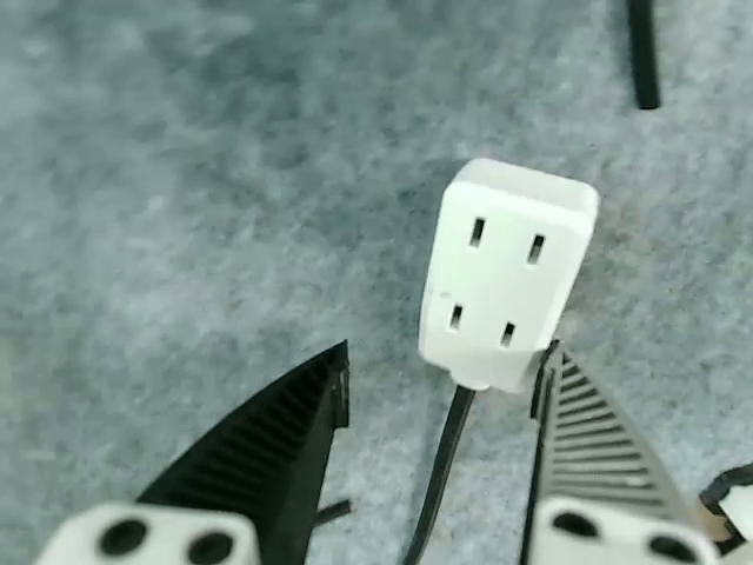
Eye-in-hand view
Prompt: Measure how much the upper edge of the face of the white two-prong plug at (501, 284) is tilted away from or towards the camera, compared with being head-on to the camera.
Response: Towards by 34 degrees.

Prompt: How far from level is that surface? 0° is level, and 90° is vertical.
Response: 21 degrees.

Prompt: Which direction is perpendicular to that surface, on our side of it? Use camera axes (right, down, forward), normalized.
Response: x=-0.28, y=0.55, z=-0.79

